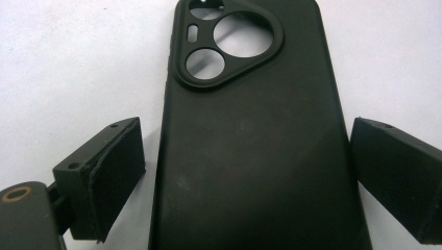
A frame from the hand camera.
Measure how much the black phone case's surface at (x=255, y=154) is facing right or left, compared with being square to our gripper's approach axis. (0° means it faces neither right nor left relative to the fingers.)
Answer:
1° left.
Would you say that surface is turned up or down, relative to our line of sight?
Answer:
Up.
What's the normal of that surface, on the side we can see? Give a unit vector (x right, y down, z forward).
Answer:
(-0.02, -0.38, -0.93)
